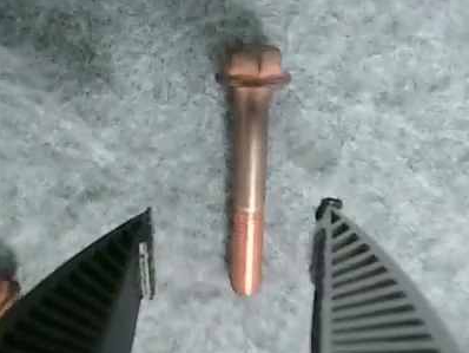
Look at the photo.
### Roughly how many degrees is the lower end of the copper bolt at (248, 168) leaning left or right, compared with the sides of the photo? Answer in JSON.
{"direction": "left", "degrees": 2}

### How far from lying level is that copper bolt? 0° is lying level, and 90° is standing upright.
2°.

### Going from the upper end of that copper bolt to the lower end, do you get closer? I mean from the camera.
No.

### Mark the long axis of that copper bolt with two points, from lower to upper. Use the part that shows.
(243, 294) and (253, 45)

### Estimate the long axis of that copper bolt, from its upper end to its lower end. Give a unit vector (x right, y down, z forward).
x=-0.03, y=0.96, z=0.29

